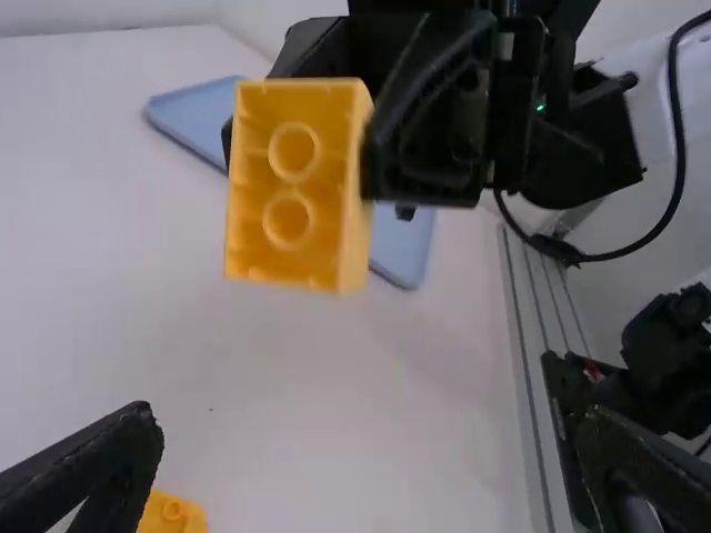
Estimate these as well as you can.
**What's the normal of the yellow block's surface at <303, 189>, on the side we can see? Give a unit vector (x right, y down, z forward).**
[-0.32, 0.06, -0.95]

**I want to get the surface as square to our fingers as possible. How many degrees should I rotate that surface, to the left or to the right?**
turn it right by 18 degrees

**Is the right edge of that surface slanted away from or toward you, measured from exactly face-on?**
toward

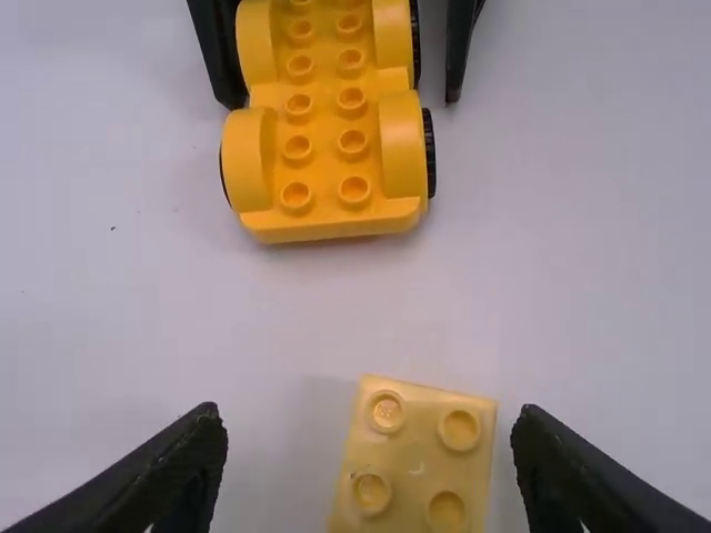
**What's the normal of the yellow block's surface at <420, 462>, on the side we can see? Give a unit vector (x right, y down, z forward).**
[-0.13, -0.41, -0.90]

